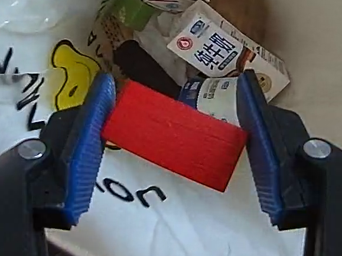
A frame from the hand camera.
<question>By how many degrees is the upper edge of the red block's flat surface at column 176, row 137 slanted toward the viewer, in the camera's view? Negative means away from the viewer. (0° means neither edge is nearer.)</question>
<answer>-8</answer>
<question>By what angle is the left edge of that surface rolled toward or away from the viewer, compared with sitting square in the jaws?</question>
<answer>away by 1 degree</answer>
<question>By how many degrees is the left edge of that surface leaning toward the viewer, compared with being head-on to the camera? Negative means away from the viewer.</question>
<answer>-1</answer>
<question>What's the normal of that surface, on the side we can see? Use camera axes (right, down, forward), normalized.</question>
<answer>[-0.03, -0.17, -0.99]</answer>
